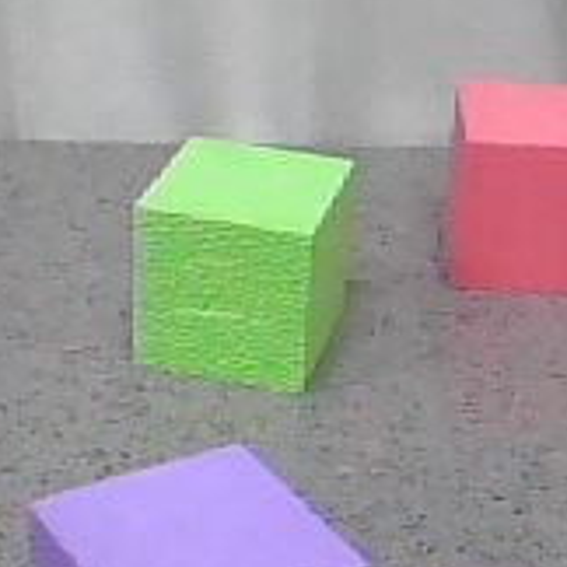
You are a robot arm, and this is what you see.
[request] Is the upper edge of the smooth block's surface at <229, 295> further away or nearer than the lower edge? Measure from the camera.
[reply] Nearer.
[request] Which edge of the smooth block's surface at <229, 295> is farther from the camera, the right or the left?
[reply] The left edge.
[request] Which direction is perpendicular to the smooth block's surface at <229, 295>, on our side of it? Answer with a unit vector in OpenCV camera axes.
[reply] (-0.27, 0.46, -0.85)
